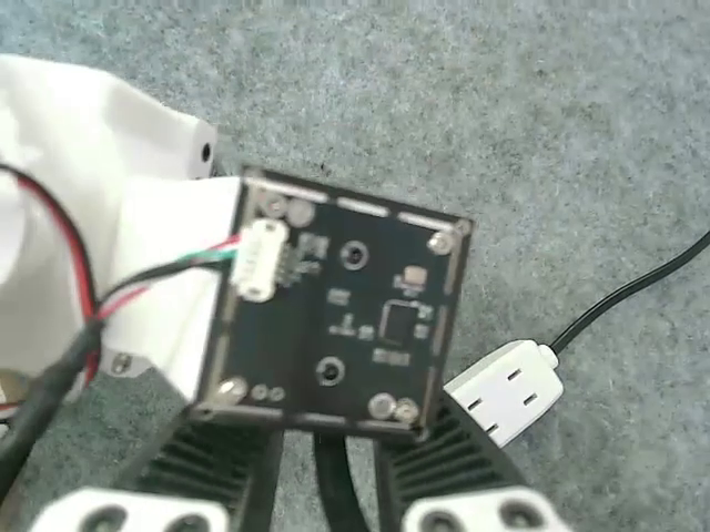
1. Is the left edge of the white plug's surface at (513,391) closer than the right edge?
yes
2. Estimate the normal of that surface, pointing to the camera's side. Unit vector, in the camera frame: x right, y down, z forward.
[0.21, -0.21, -0.96]
